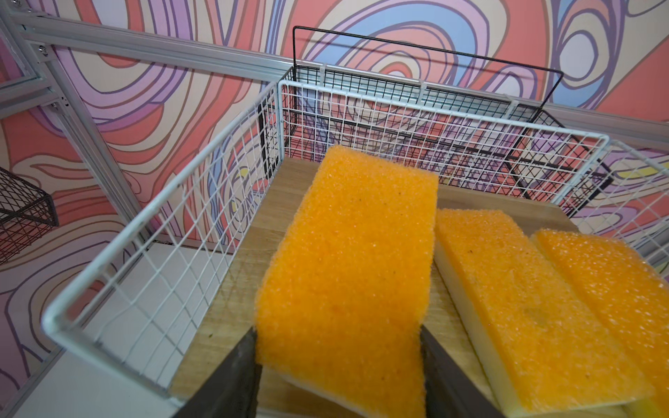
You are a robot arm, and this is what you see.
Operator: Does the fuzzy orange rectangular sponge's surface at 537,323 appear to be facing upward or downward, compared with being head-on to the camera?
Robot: up
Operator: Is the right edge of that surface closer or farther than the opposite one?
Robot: farther
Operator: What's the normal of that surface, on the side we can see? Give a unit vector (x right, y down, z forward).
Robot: (0.11, -0.73, -0.67)
